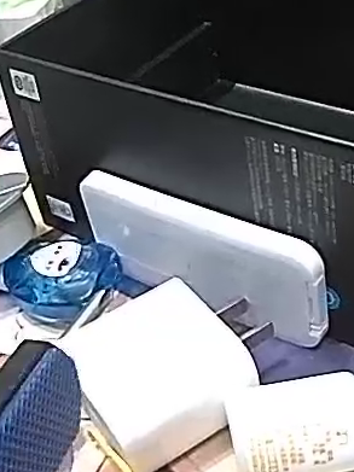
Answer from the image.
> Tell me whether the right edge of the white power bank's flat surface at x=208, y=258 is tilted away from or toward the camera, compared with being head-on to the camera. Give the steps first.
Normal (right, down, forward): (-0.59, 0.59, -0.55)
Result: toward
